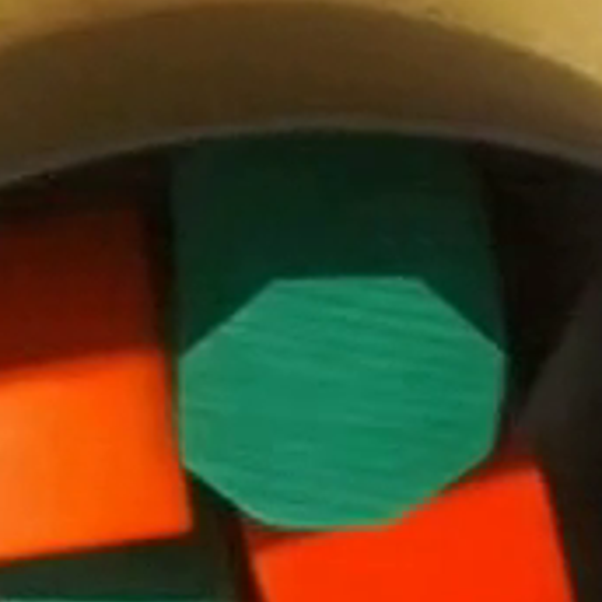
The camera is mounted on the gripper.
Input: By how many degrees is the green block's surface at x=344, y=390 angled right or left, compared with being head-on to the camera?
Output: 6 degrees right
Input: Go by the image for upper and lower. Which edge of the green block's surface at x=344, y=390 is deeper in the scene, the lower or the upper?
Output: the lower edge
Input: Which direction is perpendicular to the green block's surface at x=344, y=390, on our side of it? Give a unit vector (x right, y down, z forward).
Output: (0.07, 0.59, -0.81)
